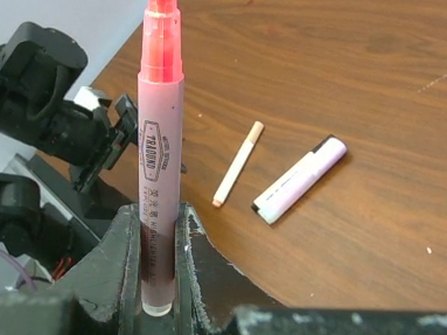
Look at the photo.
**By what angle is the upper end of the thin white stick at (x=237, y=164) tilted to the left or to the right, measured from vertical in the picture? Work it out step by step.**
Ends: upper (x=260, y=122); lower (x=215, y=206)
Result: to the right by 29°

